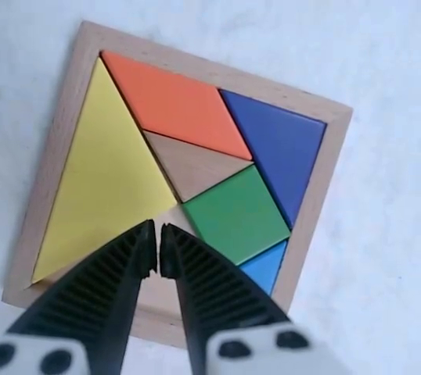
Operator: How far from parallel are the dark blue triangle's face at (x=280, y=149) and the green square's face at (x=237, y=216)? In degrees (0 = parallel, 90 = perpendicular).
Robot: 2°.
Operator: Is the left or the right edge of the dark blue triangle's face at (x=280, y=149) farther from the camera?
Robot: Right.
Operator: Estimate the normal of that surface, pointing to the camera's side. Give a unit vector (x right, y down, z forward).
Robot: x=0.18, y=0.01, z=-0.98
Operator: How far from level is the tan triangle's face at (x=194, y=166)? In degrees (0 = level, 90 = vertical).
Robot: 1°.
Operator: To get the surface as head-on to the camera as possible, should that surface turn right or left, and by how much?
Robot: Turn it 6° left.
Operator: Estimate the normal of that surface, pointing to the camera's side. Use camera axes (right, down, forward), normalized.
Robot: x=0.15, y=0.01, z=-0.99
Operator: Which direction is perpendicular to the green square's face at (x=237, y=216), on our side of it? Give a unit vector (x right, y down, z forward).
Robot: x=0.16, y=0.03, z=-0.99
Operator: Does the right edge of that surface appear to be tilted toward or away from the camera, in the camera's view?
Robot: Away.
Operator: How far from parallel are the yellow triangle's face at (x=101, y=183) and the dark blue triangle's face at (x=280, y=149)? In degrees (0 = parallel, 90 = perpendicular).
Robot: 4°.
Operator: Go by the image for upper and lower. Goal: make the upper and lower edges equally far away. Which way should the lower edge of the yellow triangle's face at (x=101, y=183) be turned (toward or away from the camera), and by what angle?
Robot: Turn it 3° toward the camera.
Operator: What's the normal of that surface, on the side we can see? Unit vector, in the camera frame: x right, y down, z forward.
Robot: x=0.14, y=0.06, z=-0.99
